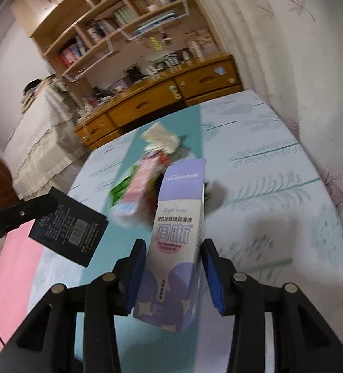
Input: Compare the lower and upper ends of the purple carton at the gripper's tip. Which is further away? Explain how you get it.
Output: Ends: upper column 186, row 156; lower column 162, row 330
Axis, lower to upper (right, down, forward): x=0.14, y=-0.87, z=0.47
Result: upper
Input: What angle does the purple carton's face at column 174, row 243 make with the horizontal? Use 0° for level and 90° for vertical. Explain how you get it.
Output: Normal (right, down, forward): x=-0.43, y=-0.49, z=-0.76
Up: x=-0.43, y=-0.63, z=-0.64
Result: 11°
